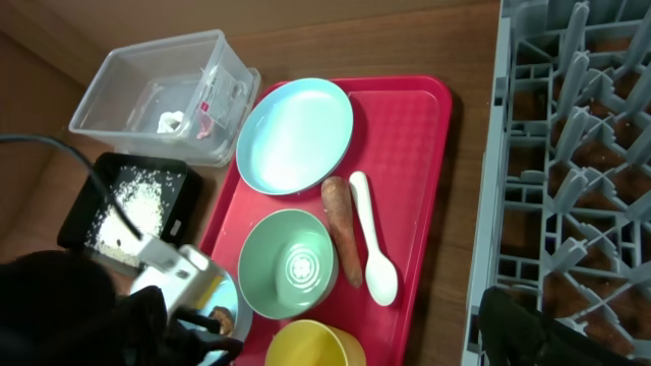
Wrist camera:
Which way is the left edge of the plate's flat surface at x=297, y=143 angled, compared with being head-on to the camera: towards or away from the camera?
Away
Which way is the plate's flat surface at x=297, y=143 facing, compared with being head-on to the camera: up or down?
Up
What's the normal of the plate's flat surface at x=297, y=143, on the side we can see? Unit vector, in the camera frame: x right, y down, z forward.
x=-0.41, y=-0.36, z=-0.84
